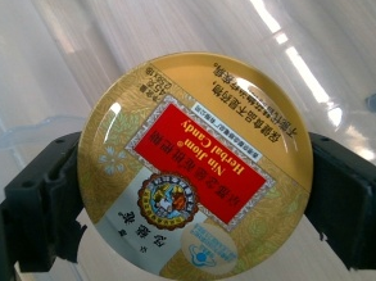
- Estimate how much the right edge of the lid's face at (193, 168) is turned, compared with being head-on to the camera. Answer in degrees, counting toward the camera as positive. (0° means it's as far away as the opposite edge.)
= -4
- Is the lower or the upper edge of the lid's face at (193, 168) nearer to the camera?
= The upper edge.
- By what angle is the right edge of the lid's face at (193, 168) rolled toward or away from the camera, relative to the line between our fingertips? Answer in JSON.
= {"direction": "toward", "degrees": 3}
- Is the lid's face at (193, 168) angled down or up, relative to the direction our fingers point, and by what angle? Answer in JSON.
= {"direction": "up", "degrees": 12}
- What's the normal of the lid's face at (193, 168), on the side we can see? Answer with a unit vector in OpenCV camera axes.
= (0.05, 0.15, -0.99)
